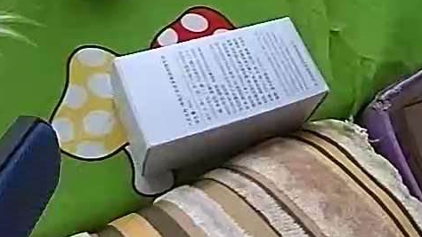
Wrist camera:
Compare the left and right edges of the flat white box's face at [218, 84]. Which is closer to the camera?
the left edge

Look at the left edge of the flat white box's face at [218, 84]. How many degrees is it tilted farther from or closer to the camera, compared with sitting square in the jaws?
16 deg closer to the camera

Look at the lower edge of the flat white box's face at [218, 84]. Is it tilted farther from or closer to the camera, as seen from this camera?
closer to the camera

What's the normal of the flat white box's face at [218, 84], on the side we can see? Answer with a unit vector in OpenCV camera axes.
x=0.19, y=-0.40, z=-0.90

